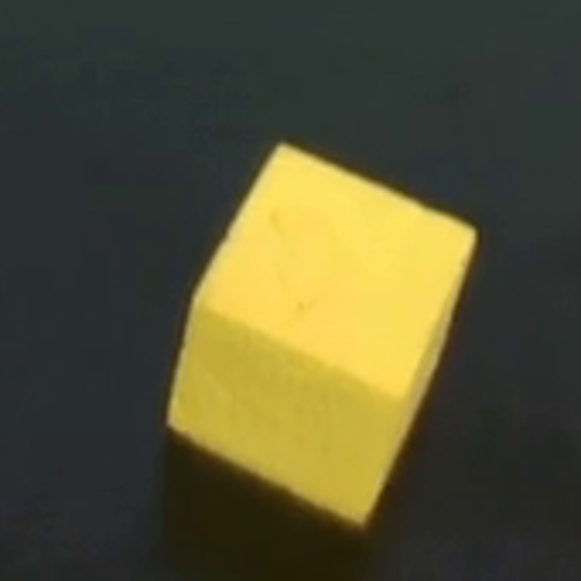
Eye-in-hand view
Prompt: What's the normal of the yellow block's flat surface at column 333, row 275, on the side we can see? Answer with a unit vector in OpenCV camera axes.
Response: x=0.17, y=-0.50, z=-0.85

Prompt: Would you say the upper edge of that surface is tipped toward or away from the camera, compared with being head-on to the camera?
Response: Away from the camera.

